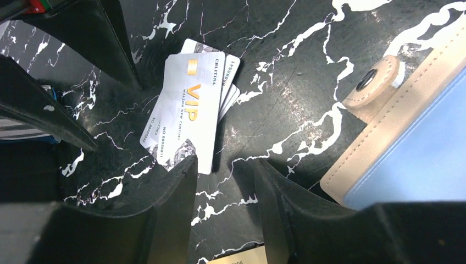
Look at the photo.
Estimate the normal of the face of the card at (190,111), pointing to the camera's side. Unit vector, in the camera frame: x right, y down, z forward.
x=-0.50, y=-0.04, z=-0.87
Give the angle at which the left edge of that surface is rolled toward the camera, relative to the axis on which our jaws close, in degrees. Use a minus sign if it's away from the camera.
-31
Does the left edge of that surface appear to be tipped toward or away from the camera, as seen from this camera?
Away from the camera
